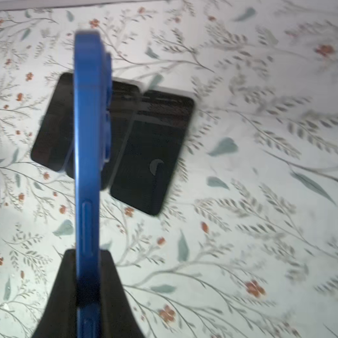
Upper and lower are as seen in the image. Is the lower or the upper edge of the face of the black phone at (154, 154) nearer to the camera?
lower
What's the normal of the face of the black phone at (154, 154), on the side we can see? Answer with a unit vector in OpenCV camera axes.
x=-0.07, y=-0.12, z=-0.99
